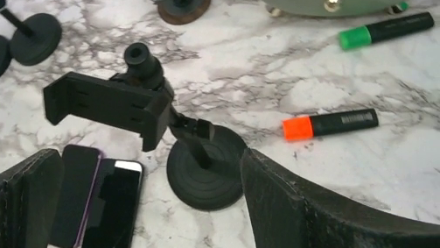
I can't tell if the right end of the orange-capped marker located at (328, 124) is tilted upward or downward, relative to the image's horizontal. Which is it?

up

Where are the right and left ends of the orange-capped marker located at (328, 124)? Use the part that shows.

(377, 117) and (283, 130)

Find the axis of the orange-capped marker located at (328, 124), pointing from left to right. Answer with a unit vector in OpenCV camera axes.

(0.98, -0.16, -0.11)

